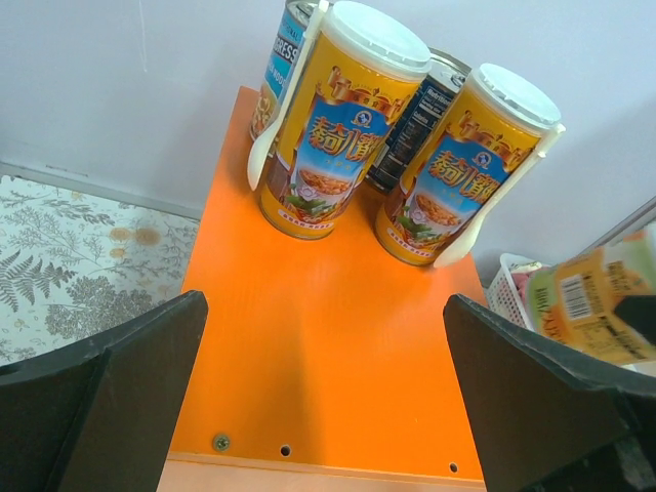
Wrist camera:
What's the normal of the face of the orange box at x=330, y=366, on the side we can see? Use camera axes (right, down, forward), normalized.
(0.38, -0.63, -0.67)
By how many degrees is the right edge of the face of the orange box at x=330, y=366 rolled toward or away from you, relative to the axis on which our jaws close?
Away by 22°.
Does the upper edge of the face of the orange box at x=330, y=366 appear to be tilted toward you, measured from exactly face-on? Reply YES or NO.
NO
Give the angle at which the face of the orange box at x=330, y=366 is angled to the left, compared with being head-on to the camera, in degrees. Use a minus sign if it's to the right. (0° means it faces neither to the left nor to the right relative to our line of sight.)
-25
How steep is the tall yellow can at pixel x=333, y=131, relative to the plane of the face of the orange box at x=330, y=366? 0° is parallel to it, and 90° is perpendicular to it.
90°.
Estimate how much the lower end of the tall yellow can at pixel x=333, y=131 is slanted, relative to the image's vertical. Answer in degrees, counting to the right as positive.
-25
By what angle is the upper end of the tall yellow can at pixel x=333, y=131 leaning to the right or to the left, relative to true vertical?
0°.
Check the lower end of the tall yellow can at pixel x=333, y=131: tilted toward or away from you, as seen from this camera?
Away.
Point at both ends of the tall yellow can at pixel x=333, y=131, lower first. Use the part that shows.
x=285, y=232 and x=388, y=16
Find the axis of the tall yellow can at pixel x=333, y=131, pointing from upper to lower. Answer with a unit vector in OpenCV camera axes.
(-0.38, 0.64, 0.67)
